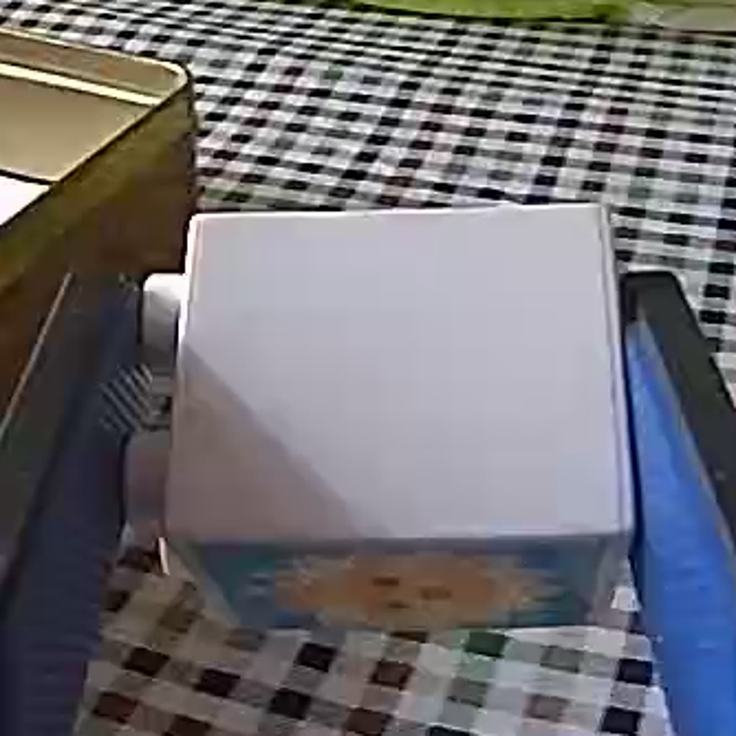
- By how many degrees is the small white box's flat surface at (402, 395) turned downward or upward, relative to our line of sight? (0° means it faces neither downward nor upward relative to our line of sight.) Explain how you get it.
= Normal (right, down, forward): x=-0.09, y=-0.36, z=-0.93
Result: Up by 20 deg.
